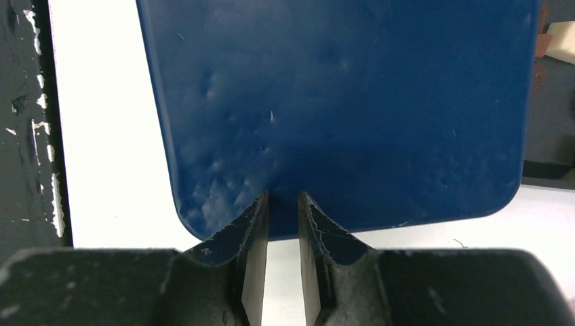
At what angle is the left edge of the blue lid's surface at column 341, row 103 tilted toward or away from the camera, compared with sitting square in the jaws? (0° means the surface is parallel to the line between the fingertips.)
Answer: toward the camera by 5 deg
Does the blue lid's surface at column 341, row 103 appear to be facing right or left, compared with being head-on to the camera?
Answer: right
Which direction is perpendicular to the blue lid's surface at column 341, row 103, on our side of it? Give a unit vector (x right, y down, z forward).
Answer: [0.08, 0.21, -0.97]
